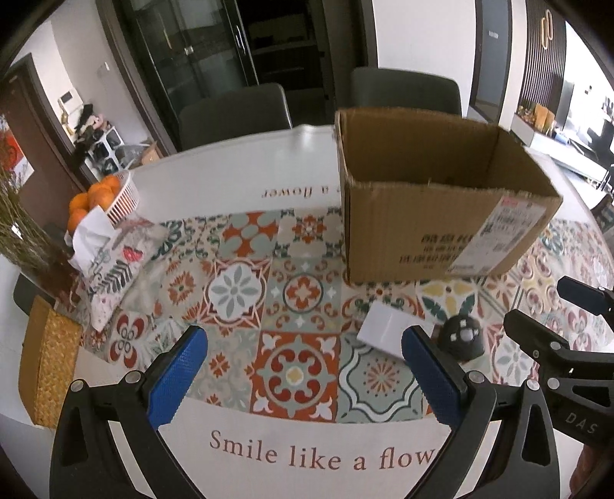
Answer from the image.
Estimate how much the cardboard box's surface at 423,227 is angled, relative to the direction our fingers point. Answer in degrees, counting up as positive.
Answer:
-43
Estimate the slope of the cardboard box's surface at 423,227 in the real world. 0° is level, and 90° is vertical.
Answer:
89°
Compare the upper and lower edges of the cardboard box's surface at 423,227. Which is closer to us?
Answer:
The upper edge
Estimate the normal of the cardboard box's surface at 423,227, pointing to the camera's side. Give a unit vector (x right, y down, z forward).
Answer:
(-0.07, 0.82, -0.56)
